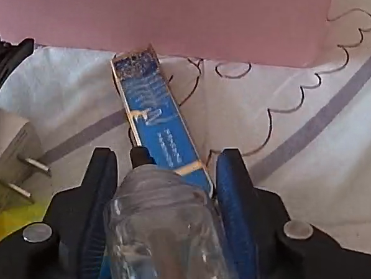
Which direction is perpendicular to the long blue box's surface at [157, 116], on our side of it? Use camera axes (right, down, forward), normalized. (-0.07, -0.54, -0.84)
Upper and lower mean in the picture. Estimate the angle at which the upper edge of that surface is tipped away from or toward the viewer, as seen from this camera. Away from the viewer by 37 degrees
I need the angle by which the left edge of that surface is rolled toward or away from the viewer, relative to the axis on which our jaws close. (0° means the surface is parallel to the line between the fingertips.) Away from the viewer by 7 degrees
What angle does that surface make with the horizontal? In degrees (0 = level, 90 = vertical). 3 degrees
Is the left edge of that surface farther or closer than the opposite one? Farther
